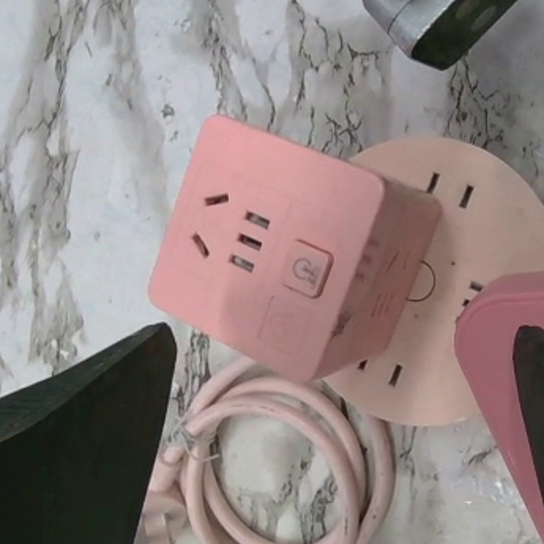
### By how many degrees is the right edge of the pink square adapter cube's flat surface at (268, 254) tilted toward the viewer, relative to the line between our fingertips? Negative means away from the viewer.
21

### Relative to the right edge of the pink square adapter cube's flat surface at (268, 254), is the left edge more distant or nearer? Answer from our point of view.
more distant

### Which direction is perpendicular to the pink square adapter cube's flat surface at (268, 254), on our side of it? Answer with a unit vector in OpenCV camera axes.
x=-0.50, y=0.01, z=-0.87

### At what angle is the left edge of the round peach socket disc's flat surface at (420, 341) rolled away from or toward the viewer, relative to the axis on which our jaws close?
29 degrees away

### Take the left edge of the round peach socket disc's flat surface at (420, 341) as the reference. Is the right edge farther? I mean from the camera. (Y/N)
N

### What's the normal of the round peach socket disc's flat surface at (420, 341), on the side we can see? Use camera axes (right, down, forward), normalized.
x=-0.62, y=0.03, z=-0.78

